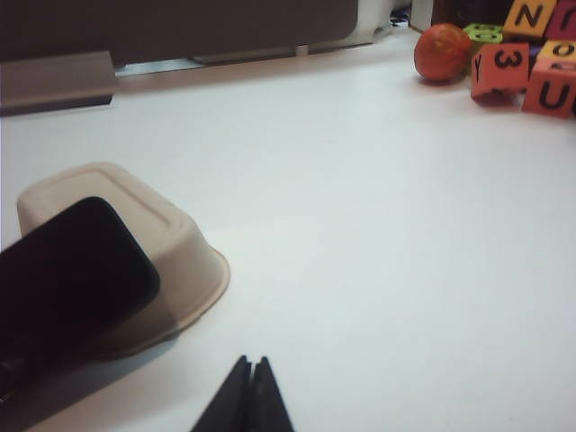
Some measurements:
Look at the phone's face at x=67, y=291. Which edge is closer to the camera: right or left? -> the right edge
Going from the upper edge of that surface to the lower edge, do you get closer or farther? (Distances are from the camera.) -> closer
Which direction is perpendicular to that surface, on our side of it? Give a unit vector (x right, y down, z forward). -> x=-0.09, y=-0.42, z=-0.90
